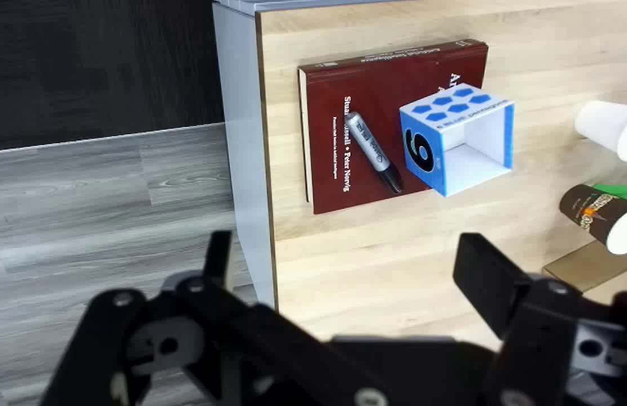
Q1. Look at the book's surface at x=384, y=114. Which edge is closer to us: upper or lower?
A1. upper

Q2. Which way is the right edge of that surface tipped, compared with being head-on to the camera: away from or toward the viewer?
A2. away

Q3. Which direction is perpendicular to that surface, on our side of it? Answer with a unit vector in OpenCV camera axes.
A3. (0.31, 0.48, -0.82)

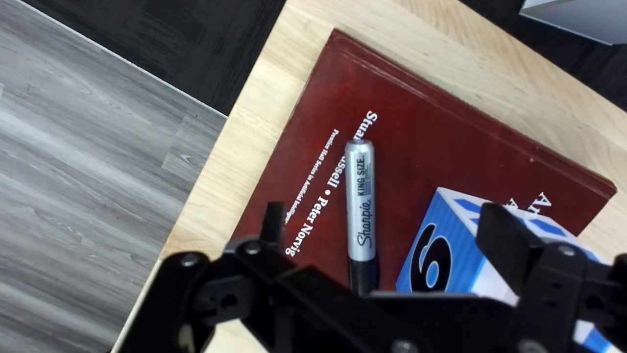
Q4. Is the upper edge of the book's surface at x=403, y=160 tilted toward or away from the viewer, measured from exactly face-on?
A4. toward

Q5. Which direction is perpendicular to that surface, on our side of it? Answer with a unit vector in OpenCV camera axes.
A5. (-0.05, 0.32, -0.95)

